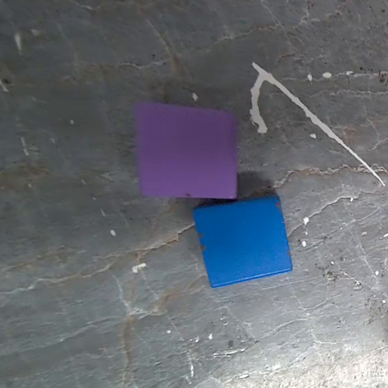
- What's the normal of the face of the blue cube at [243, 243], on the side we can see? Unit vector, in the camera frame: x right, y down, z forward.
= [-0.12, 0.08, -0.99]
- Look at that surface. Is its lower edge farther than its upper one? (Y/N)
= Y
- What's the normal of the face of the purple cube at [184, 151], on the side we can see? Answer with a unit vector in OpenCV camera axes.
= [-0.13, 0.08, -0.99]
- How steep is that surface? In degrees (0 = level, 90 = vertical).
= 1 degree
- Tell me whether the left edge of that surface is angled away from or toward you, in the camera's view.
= away from me
